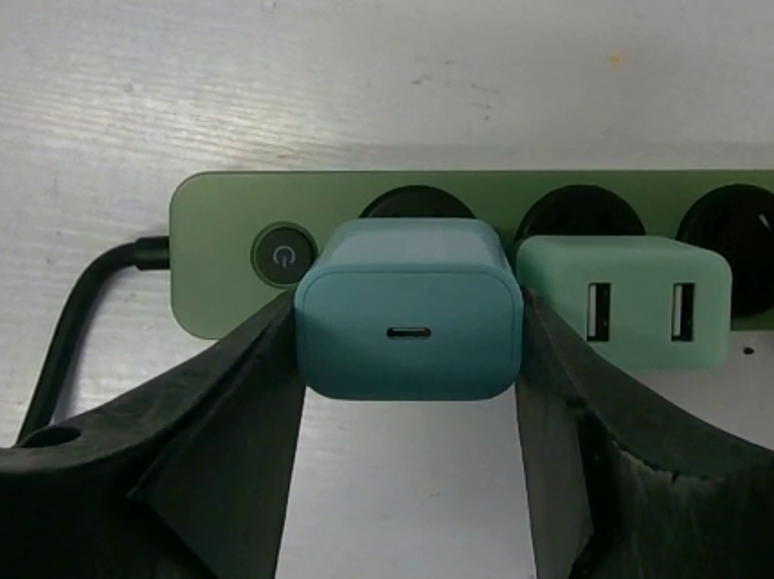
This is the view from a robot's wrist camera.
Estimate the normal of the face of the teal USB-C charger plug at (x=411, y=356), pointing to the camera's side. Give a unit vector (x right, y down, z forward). [-0.10, 0.23, -0.97]
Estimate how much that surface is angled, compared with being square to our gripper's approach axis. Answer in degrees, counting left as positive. 2
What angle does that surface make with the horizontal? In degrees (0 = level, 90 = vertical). 8°
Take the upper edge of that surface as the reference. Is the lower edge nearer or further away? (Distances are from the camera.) further away
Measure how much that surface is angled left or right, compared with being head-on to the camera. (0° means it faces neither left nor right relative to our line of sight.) 4° left
